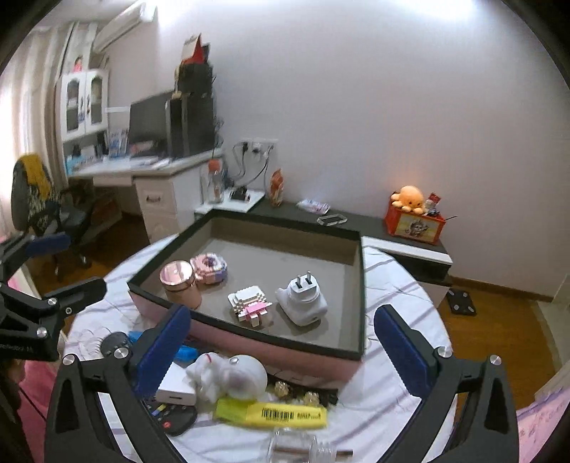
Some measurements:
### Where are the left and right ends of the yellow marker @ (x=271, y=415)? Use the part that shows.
(x=216, y=408) and (x=326, y=416)

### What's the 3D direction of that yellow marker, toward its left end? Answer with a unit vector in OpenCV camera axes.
(-1.00, -0.09, -0.01)

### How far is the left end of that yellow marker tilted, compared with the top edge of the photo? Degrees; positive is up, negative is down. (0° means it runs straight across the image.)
5

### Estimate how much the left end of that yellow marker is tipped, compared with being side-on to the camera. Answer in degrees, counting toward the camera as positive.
1

